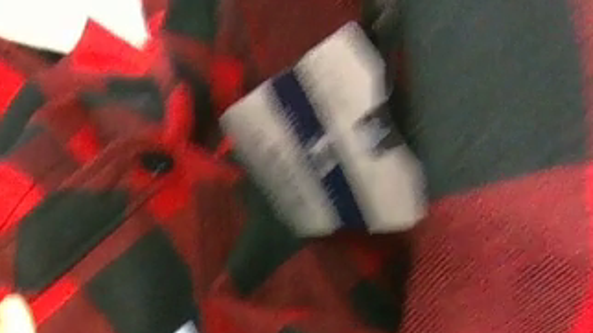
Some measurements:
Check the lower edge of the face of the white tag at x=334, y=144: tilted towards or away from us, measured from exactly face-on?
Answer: Away.
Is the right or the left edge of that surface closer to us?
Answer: Right.
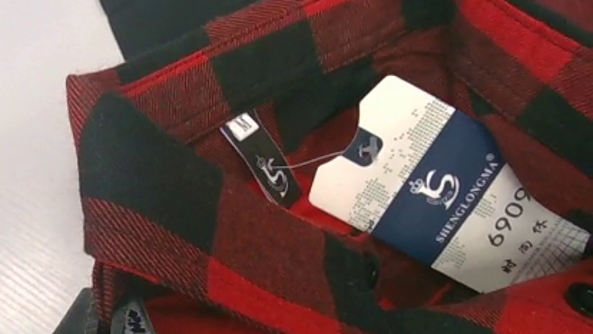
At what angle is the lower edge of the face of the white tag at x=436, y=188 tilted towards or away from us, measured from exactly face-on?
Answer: Away by 5 degrees.
